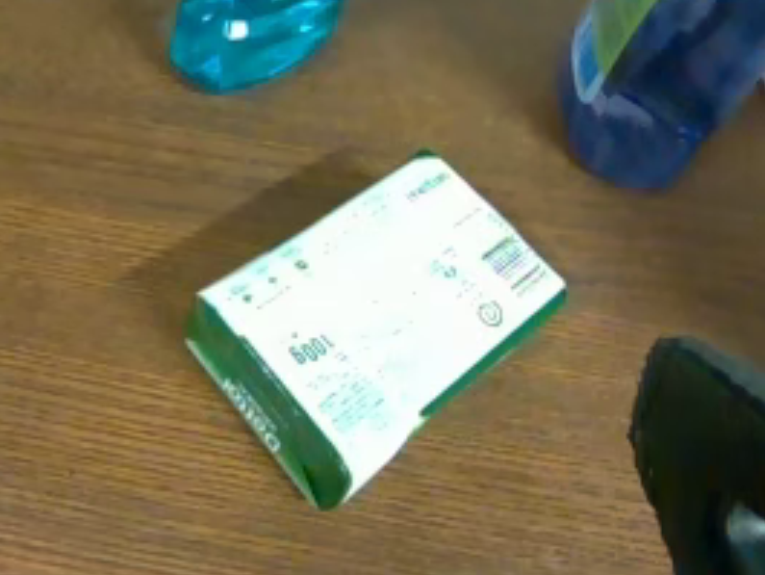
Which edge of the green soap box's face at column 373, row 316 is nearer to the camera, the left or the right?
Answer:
Left.
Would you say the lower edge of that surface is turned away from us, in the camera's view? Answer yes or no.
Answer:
No.
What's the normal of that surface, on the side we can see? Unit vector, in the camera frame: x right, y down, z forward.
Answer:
(0.30, -0.49, -0.82)
